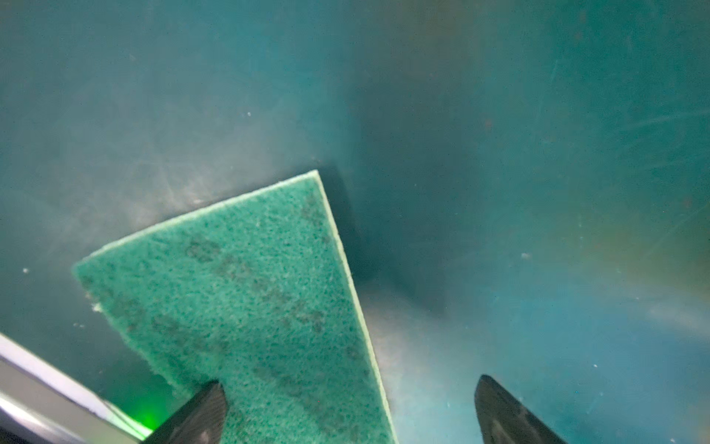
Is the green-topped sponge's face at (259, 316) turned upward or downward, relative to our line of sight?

down

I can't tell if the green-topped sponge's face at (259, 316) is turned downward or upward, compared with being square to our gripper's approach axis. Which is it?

up

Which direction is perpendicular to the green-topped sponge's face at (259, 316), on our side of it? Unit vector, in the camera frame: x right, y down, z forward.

[0.19, 0.17, -0.97]

